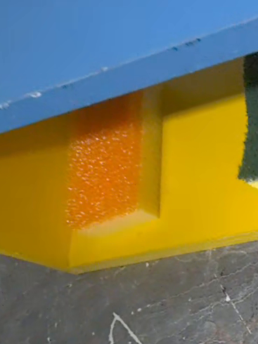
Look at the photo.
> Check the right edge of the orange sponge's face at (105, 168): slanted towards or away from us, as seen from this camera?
Towards
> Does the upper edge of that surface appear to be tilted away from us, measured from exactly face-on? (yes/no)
Yes
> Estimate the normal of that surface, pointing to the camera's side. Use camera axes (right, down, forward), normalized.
(-0.77, -0.35, -0.53)
